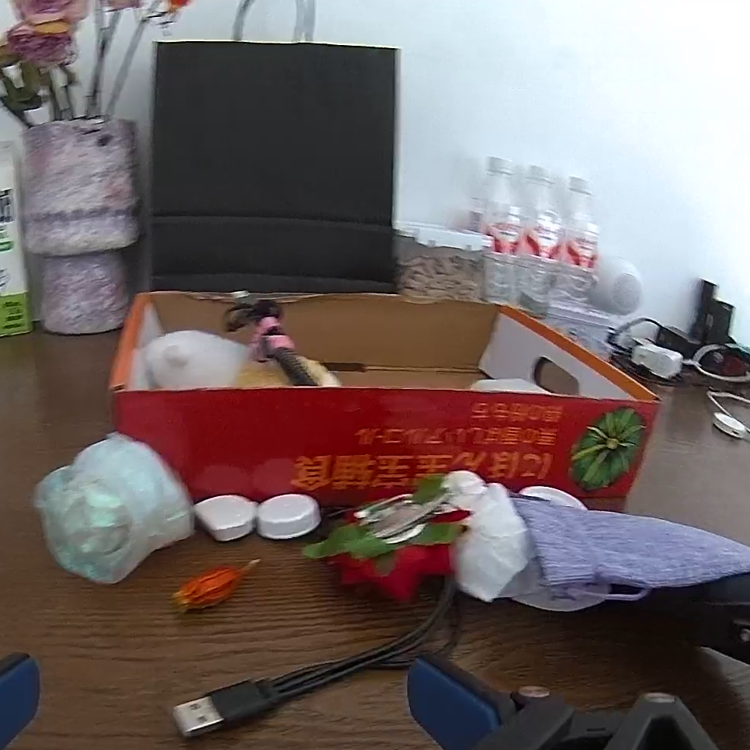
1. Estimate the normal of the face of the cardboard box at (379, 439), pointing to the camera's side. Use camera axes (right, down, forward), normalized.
x=0.29, y=0.39, z=-0.87
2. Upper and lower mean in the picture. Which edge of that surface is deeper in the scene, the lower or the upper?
lower
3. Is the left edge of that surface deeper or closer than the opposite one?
closer
